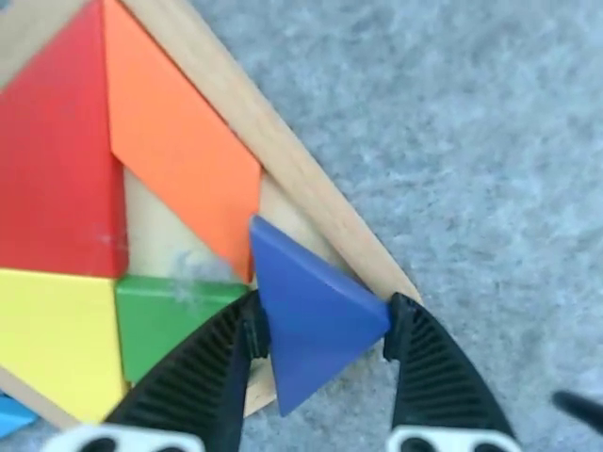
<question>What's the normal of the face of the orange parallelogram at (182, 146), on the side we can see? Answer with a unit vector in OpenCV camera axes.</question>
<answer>[-0.01, 0.40, -0.92]</answer>
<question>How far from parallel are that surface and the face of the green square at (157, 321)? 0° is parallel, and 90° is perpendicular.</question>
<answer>1°.</answer>
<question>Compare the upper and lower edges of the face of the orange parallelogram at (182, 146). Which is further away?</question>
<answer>Lower.</answer>
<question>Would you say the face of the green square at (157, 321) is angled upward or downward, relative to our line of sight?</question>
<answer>Down.</answer>
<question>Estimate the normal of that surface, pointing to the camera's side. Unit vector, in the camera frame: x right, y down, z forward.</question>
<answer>[-0.02, 0.40, -0.91]</answer>
